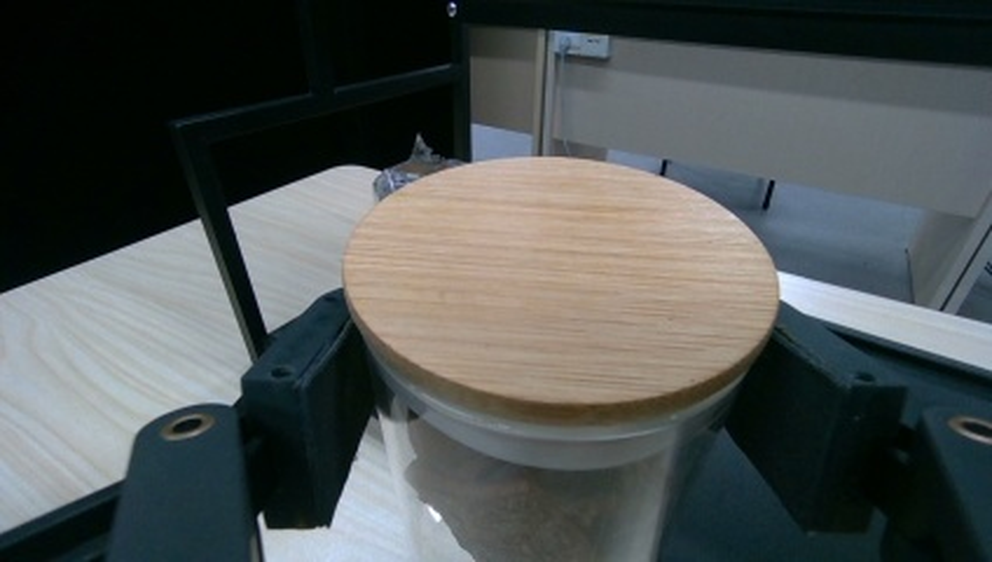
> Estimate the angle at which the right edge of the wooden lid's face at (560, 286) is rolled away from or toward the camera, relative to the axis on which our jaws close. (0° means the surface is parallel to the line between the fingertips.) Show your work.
Normal (right, down, forward): [0.01, -0.76, -0.65]
Line between the fingertips: [1.00, 0.01, 0.01]
Result: 0 degrees
